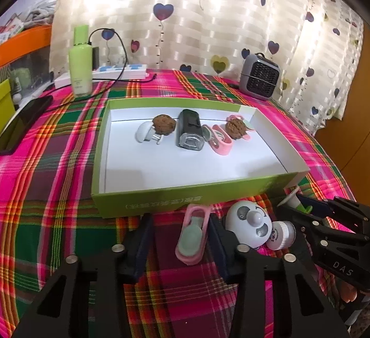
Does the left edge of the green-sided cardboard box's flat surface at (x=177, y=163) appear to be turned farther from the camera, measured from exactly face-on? No
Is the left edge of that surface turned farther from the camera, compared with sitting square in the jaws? No
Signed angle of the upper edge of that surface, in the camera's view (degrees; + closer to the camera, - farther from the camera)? -43
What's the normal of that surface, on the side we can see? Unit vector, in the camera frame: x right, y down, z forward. x=0.19, y=-0.64, z=-0.74
